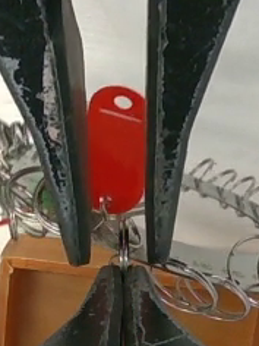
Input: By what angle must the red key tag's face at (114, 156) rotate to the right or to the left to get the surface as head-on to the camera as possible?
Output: Turn it left by 2°
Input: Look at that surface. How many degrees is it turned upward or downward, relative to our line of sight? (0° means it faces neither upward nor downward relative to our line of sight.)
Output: Up by 26°
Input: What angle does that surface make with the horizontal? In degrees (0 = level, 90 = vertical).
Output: 34°
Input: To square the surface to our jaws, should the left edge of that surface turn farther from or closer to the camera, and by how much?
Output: Turn it farther from the camera by 3°
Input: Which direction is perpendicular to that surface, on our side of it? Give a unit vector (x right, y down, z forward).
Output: x=0.05, y=-0.41, z=-0.91
